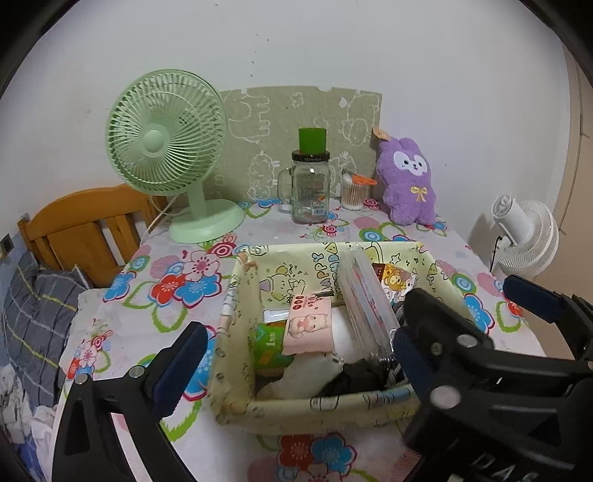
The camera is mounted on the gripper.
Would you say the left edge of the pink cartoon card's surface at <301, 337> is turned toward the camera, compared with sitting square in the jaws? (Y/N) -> N
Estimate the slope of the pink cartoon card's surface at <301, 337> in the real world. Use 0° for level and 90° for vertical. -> 17 deg
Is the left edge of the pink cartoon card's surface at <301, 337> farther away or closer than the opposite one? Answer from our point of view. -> farther away
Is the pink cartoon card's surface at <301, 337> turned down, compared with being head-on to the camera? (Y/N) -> N
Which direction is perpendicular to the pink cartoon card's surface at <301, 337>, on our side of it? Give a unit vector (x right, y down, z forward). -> [-0.23, -0.91, -0.35]
